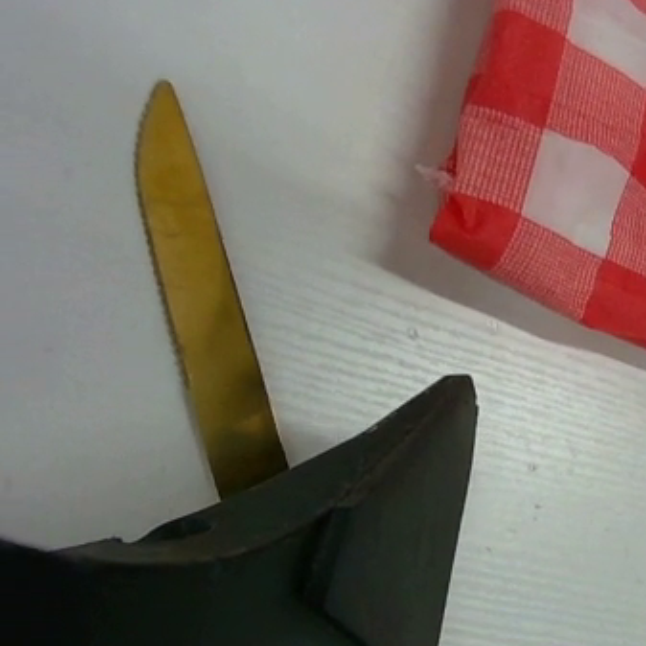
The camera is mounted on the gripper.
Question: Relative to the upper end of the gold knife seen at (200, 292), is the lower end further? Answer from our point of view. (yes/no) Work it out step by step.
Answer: Ends: lower (249, 490); upper (149, 82)
Axis, upper to lower (right, down, forward): [0.23, 0.96, -0.14]
Result: No.

